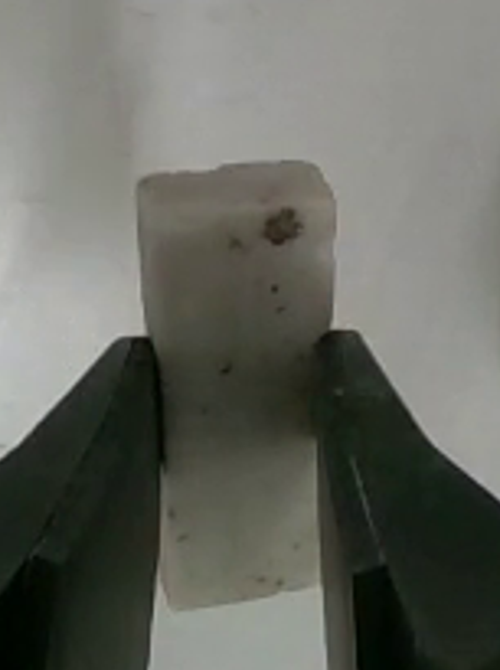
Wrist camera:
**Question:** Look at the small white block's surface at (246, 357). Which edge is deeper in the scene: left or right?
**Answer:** the right edge

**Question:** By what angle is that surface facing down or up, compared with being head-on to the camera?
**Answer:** down by 36°

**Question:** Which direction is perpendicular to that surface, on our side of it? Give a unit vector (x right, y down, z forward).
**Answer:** [0.18, 0.57, -0.80]

